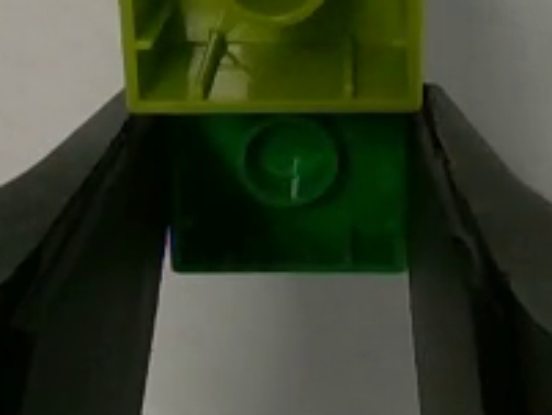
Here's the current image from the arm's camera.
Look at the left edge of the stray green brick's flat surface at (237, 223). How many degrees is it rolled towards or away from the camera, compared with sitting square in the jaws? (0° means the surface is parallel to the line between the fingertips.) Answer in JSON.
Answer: {"direction": "away", "degrees": 3}
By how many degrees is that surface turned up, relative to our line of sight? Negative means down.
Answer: -31
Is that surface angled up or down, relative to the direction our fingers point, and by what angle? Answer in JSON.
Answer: {"direction": "up", "degrees": 33}
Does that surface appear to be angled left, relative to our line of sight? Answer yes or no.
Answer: Yes
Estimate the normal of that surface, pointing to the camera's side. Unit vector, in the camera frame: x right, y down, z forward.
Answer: x=-0.10, y=0.49, z=-0.86
